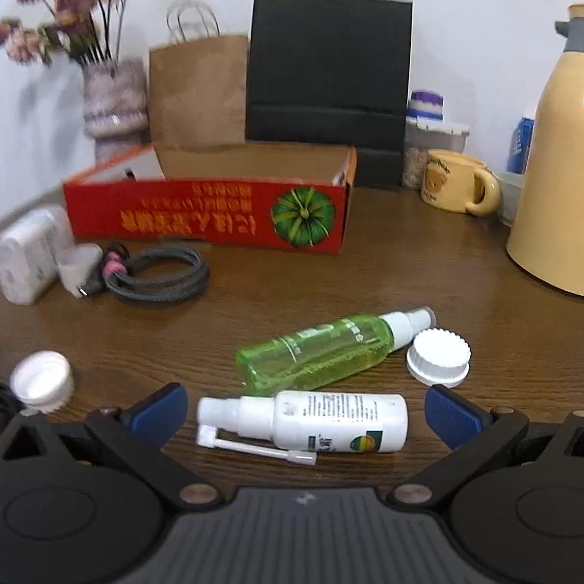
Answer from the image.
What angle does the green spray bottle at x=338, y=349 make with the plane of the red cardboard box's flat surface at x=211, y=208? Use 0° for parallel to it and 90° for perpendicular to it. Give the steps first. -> Ends: right x=434, y=315; left x=241, y=380
Axis, left to right (right, down, forward): x=0.88, y=-0.20, z=0.42
Other normal: x=-0.17, y=0.56, z=-0.81
Result: 37°.
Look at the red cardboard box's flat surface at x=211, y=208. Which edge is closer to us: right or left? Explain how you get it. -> Normal (right, down, forward): x=-0.17, y=0.56, z=-0.81
Result: Right.
